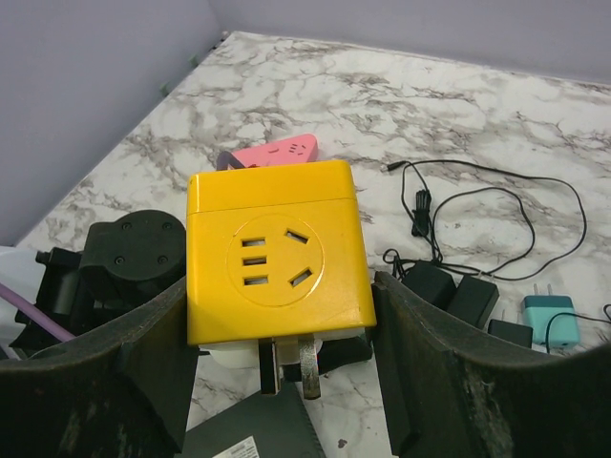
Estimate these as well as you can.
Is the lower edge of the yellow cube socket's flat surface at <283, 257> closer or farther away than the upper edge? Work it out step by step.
Normal (right, down, forward): [0.01, -0.34, -0.94]
Result: closer

